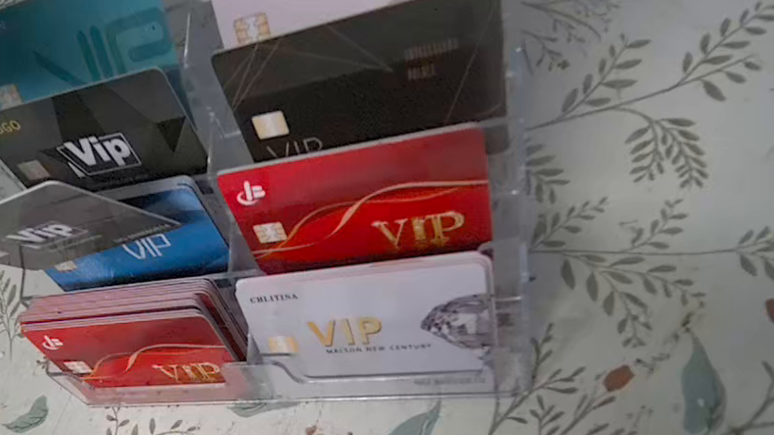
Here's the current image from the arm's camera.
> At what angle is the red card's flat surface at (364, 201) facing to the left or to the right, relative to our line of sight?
7 degrees to the left
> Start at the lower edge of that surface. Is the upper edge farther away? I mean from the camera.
no
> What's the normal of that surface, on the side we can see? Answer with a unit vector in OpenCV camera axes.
(-0.07, 0.70, -0.71)
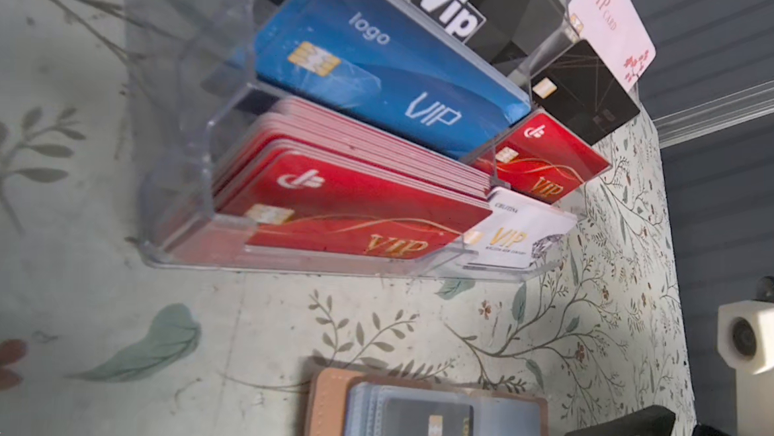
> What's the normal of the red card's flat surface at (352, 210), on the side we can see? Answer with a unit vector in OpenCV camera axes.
(0.26, 0.86, -0.44)
